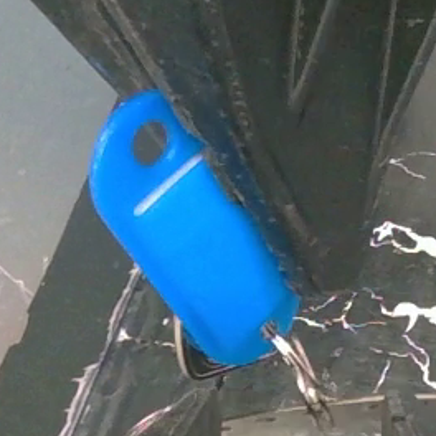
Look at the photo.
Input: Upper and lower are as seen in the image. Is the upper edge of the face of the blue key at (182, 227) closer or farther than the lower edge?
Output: closer
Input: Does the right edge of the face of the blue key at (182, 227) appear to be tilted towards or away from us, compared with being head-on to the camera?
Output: away
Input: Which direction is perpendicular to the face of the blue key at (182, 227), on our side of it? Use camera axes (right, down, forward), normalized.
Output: x=0.55, y=0.27, z=-0.79
